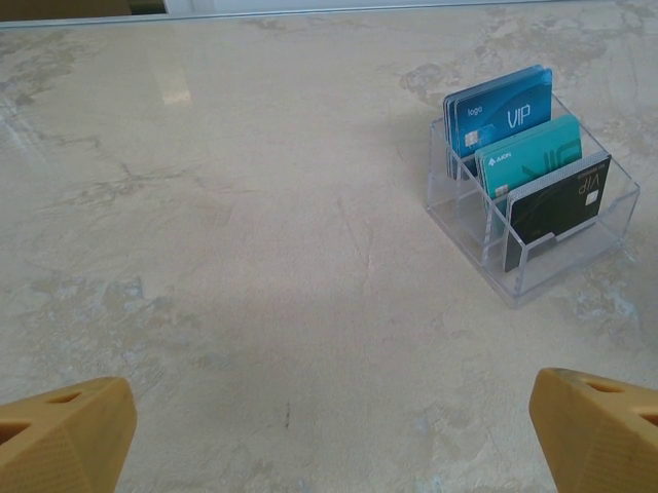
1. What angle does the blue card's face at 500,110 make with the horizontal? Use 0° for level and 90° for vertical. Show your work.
Normal (right, down, forward): x=0.42, y=0.33, z=-0.85
Up: x=0.02, y=-0.56, z=-0.83
Result: 59 degrees
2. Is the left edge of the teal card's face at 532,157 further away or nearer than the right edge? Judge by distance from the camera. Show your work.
Normal (right, down, forward): x=0.37, y=0.13, z=-0.92
Result: nearer
